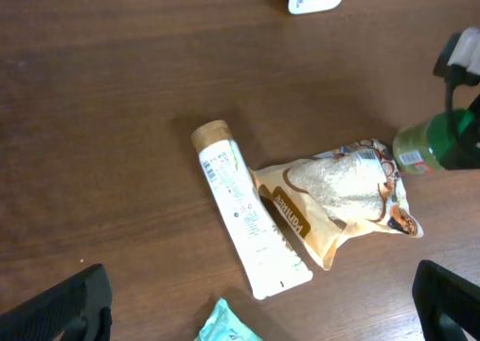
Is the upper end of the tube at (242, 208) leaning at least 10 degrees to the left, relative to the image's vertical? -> yes
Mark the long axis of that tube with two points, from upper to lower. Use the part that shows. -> (203, 125) and (283, 294)
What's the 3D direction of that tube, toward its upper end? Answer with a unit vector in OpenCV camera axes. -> [-0.42, -0.89, 0.18]
